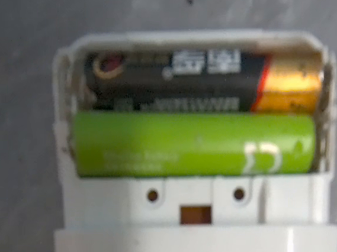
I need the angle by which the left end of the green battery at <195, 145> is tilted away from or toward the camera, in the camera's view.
away by 1°

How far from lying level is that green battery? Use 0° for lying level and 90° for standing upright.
8°

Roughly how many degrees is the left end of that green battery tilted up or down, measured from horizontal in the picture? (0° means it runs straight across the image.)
up by 1°

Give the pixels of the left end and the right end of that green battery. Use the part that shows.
<72, 143> and <316, 147>

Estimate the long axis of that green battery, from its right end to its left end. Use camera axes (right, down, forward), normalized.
x=-1.00, y=0.00, z=0.08

